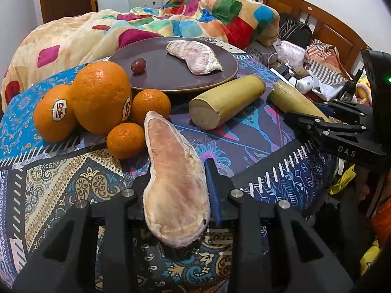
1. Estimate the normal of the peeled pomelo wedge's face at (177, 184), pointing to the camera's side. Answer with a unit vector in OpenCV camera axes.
(0.33, -0.66, -0.67)
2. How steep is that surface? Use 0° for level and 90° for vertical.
16 degrees
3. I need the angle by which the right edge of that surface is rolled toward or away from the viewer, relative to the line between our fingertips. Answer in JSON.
{"direction": "away", "degrees": 15}
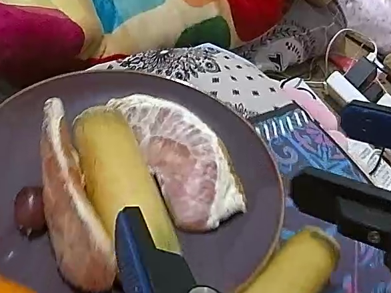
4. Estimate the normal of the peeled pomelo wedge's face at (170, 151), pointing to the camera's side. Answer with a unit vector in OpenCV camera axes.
(-0.12, -0.47, -0.88)
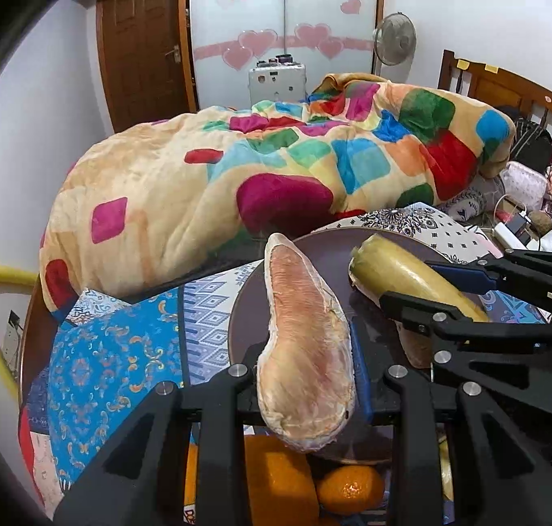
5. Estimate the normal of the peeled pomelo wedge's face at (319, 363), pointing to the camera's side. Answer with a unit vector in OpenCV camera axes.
(0.36, -0.68, -0.64)
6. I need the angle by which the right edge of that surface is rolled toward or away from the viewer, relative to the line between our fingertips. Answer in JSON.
{"direction": "away", "degrees": 27}
